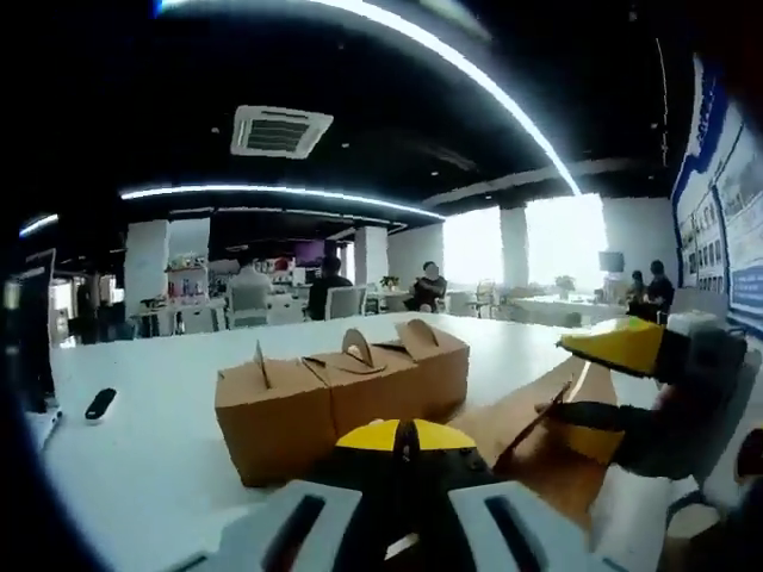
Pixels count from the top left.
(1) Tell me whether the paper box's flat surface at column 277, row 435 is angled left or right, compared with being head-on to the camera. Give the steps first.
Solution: Normal (right, down, forward): (0.56, 0.00, -0.83)
Result: Right.
